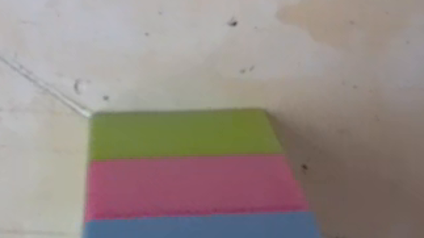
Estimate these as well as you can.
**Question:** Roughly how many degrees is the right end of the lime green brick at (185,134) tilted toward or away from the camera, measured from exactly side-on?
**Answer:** away from the camera by 7°

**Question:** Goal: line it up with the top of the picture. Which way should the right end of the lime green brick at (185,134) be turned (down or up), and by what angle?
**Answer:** turn it down by 2°

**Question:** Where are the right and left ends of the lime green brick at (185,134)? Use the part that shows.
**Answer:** (282,129) and (89,138)

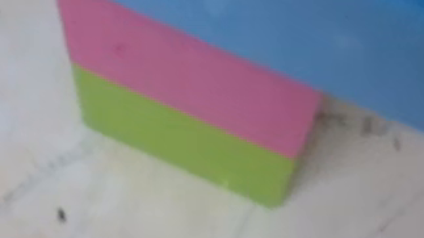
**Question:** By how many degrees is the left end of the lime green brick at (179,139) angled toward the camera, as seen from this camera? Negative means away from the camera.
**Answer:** -3

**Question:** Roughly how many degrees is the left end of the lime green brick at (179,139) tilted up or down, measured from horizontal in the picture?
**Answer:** up by 24°

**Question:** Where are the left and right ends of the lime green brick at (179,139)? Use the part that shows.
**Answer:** (68,91) and (288,187)

